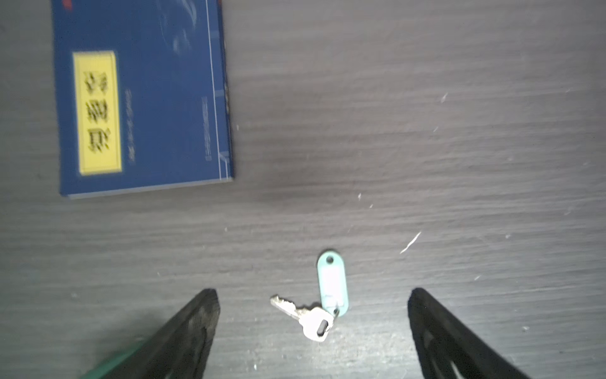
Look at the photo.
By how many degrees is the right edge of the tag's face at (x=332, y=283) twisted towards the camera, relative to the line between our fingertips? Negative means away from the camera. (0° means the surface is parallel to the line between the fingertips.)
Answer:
4
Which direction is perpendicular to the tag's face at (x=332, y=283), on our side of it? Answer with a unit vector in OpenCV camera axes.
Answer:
(-0.09, -0.03, -1.00)
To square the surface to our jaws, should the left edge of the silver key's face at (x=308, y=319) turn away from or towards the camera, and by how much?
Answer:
turn it 2° towards the camera
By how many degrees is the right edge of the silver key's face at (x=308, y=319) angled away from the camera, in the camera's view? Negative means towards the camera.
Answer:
-2
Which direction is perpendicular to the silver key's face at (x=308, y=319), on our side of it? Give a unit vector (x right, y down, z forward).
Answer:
(-0.06, -0.01, -1.00)
